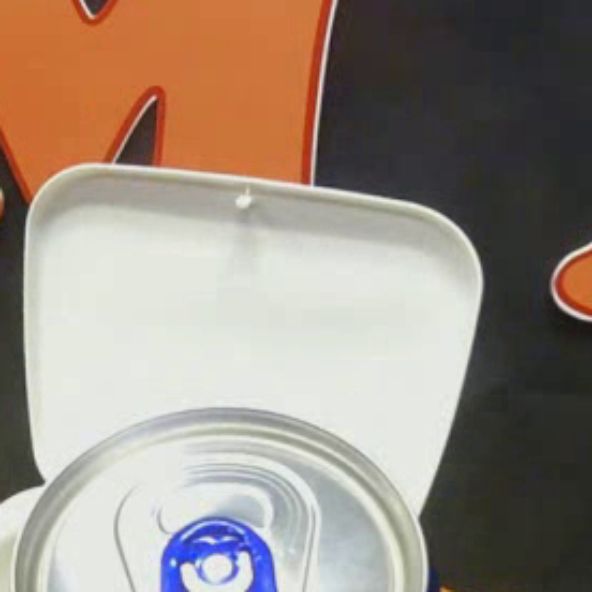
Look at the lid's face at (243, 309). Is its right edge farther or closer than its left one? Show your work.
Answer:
Normal (right, down, forward): (-0.14, 0.35, -0.93)
Result: closer
